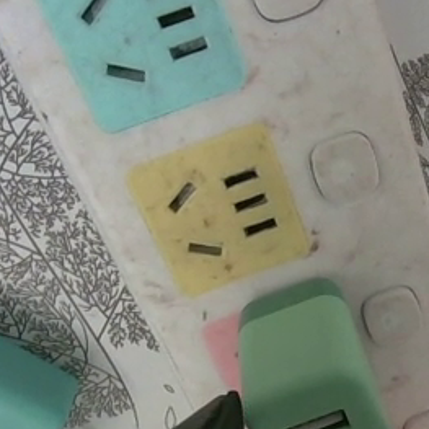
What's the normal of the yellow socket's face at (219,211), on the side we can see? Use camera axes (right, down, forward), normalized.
x=-0.01, y=0.27, z=-0.96
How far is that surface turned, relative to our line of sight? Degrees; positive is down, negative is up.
15
